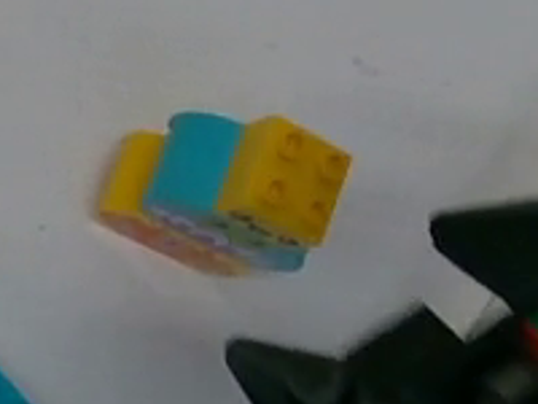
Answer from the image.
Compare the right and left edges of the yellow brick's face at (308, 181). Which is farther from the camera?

Right.

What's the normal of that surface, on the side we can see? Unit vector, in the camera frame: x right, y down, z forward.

(0.50, -0.09, -0.86)

